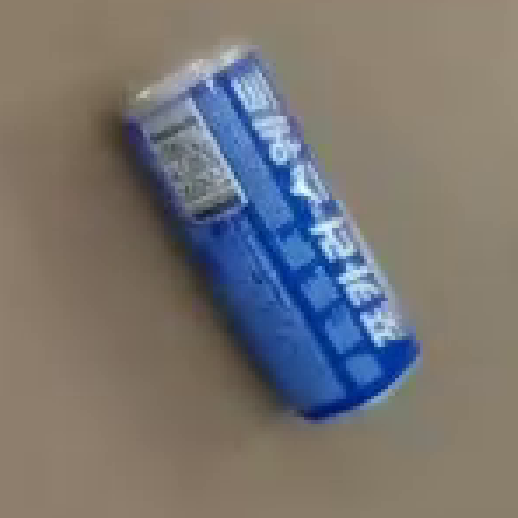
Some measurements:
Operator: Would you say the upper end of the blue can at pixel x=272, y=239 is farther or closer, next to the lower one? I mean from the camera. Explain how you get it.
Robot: Ends: upper x=180, y=69; lower x=364, y=408
Axis, lower to upper (right, down, forward): x=-0.48, y=-0.87, z=-0.15
Result: Closer
